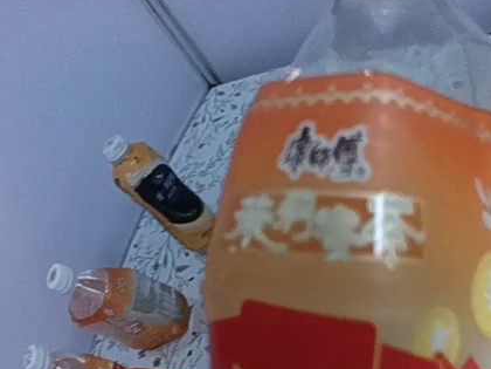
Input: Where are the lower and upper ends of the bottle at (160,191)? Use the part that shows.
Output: (211,243) and (111,138)
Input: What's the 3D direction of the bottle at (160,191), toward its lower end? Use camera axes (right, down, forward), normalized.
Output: (0.52, 0.66, 0.54)
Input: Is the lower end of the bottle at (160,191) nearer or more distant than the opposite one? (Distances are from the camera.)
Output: more distant
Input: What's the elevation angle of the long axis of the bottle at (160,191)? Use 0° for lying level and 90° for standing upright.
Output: 85 degrees
